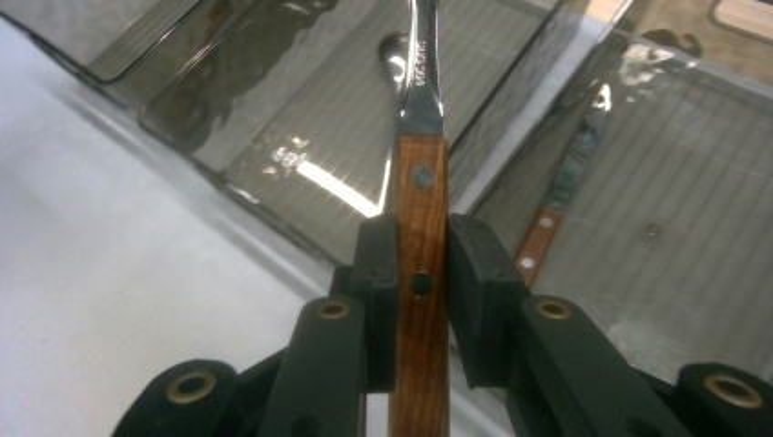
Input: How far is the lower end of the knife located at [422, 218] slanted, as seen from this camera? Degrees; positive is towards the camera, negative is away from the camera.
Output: 5
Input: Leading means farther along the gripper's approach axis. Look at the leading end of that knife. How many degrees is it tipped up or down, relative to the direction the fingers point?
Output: up by 68°
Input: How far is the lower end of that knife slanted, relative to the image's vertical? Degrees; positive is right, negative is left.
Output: 0
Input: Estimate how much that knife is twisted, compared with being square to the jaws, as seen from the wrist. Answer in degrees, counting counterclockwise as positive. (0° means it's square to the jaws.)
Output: 0
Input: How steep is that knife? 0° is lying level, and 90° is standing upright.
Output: 18°
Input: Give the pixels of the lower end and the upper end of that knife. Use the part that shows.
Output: [422, 435] and [421, 0]
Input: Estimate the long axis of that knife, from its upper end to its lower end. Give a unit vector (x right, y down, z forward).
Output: (0.00, 1.00, -0.07)
